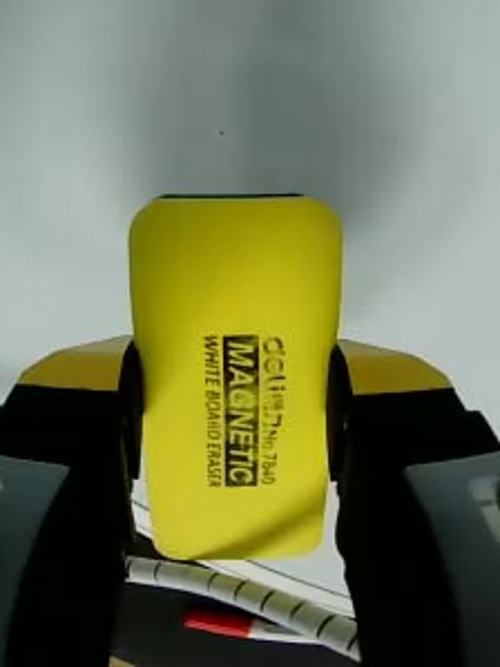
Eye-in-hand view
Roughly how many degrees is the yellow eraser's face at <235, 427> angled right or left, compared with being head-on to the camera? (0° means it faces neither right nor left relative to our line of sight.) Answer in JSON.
{"direction": "right", "degrees": 2}
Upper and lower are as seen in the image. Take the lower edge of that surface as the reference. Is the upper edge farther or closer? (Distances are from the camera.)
Closer.
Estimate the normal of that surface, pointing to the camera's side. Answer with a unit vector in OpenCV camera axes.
(0.06, 0.31, -0.95)
